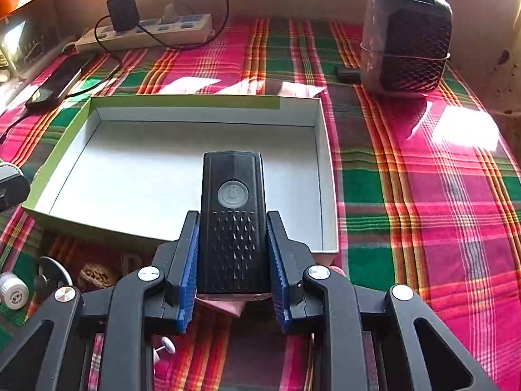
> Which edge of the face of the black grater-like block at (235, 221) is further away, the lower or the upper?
The upper edge
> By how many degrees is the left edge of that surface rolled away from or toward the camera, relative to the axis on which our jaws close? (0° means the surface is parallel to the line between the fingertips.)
Away from the camera by 2°
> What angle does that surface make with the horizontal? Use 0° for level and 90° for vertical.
10°
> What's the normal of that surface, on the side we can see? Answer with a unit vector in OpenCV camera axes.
(0.07, -0.42, -0.91)
